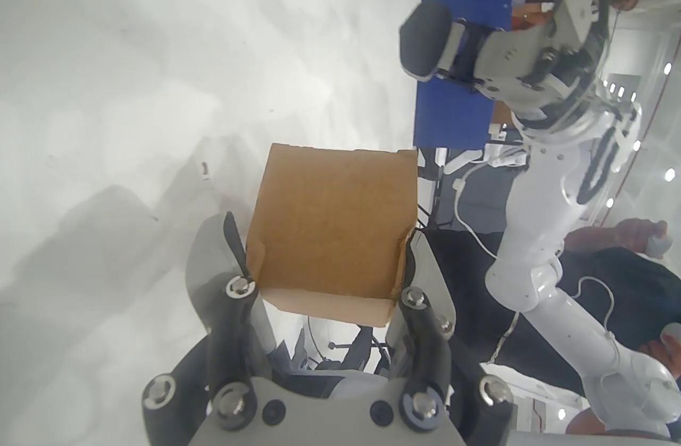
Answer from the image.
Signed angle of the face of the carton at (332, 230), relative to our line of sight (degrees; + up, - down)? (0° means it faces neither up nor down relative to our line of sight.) 24
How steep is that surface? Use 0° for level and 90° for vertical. 68 deg.
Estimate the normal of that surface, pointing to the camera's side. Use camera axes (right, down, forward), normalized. x=0.05, y=-0.44, z=-0.90
